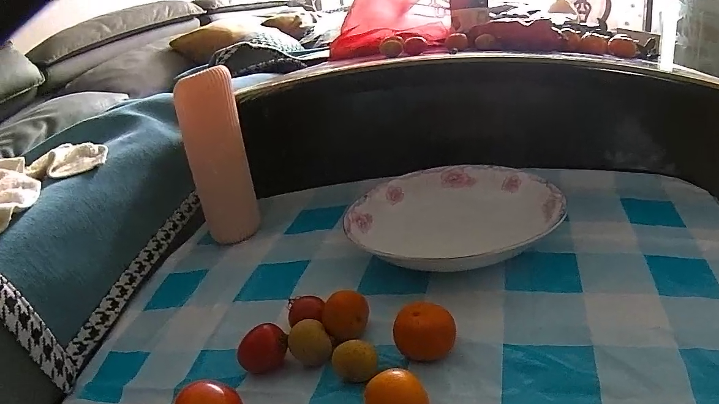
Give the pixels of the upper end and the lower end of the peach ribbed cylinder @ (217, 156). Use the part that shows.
(202, 70) and (238, 241)
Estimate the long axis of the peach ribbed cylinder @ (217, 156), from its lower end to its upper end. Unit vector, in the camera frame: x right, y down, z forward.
[-0.13, -0.92, -0.37]
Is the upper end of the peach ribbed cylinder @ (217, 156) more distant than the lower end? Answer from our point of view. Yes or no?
no
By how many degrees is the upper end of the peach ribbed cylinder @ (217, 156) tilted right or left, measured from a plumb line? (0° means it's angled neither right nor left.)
right by 5 degrees
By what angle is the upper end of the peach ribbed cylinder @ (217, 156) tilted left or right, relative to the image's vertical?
left by 12 degrees
